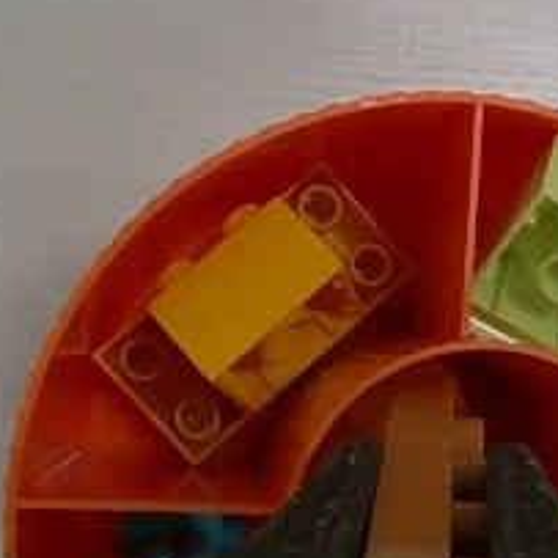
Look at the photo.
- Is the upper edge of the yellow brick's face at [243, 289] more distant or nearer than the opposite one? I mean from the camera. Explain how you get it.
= Normal (right, down, forward): (-0.13, -0.24, -0.96)
Result: More distant
